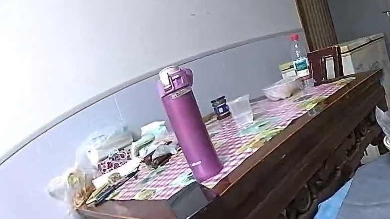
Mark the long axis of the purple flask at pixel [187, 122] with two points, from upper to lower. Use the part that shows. [169, 65] and [209, 178]
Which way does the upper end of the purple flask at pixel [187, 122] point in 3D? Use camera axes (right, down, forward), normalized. x=-0.36, y=-0.93, z=-0.06
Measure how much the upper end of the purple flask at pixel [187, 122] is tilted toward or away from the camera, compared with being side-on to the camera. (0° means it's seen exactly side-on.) 5° toward the camera
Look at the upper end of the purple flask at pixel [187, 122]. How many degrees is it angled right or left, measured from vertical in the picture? 20° left
